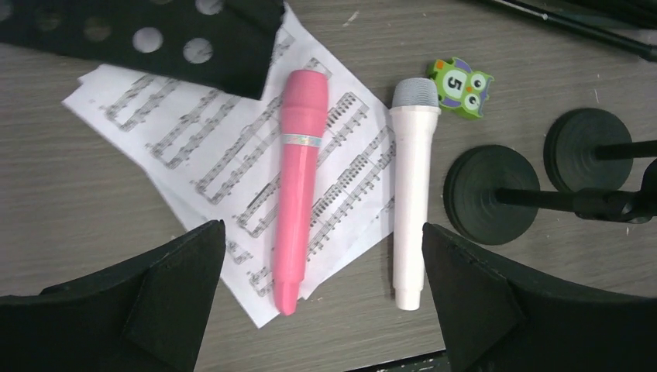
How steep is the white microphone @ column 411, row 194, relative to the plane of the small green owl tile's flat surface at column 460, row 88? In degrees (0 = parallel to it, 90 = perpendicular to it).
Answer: 4 deg
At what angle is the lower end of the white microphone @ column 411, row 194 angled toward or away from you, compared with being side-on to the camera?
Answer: Away from me by 7 deg
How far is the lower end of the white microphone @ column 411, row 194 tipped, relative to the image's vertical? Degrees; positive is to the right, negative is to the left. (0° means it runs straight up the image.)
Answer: -2
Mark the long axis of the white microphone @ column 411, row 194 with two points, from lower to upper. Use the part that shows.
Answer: column 405, row 310 and column 416, row 78
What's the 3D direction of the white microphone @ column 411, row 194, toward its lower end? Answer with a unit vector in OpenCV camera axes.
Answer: (-0.02, 1.00, 0.09)
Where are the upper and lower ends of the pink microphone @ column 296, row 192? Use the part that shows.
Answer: column 309, row 70 and column 284, row 314
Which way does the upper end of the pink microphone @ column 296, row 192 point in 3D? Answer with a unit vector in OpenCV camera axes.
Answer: (0.11, -0.99, -0.07)
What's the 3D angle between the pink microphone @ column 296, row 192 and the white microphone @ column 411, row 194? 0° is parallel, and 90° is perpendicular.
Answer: 5 deg
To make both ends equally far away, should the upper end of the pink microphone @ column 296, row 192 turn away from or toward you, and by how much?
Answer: Turn it away from me by 7 deg
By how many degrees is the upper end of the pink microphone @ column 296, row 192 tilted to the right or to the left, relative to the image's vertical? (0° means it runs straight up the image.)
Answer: To the right by 6 deg
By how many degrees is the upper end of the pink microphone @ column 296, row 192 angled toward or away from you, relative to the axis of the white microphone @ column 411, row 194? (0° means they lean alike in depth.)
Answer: 0 deg
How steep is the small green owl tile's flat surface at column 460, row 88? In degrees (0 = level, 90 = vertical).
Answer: 1 deg
